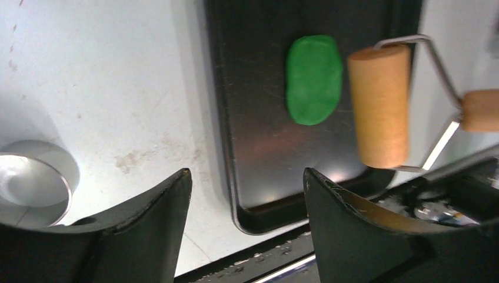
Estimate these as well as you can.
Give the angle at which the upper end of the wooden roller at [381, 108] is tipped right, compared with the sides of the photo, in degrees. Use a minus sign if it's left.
-4
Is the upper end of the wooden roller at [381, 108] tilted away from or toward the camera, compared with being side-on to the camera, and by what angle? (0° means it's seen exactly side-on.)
toward the camera by 22°
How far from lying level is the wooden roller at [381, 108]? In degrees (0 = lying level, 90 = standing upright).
3°
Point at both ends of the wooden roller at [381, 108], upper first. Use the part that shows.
[376, 46] and [385, 168]
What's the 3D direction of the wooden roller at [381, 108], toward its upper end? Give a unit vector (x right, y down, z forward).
[-0.27, -0.88, -0.38]
